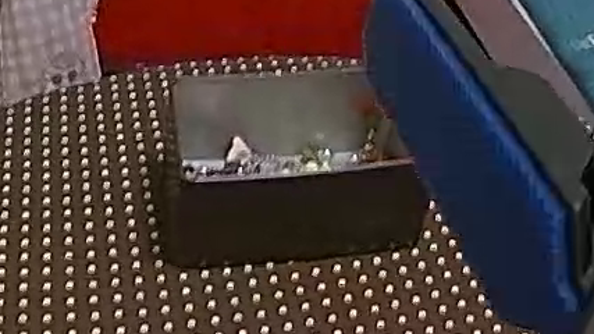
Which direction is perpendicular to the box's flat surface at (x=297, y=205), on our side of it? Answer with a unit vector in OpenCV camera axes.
[0.22, 0.63, -0.74]
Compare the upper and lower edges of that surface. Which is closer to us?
Upper.
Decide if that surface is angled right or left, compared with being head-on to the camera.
Right.
